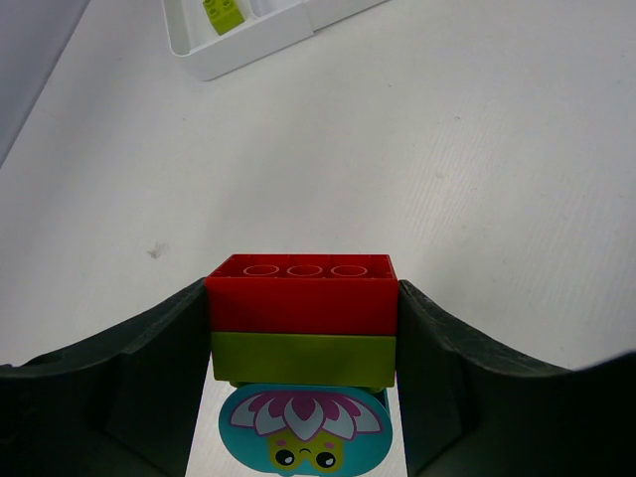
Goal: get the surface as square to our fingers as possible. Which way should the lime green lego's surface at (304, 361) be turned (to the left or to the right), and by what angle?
turn it 6 deg right
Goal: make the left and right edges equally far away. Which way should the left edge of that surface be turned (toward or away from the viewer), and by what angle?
turn it 7 deg toward the viewer
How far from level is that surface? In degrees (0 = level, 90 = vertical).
26 deg
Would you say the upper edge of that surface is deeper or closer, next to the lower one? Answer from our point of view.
closer
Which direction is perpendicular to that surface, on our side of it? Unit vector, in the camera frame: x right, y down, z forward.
(-0.08, 0.21, -0.97)
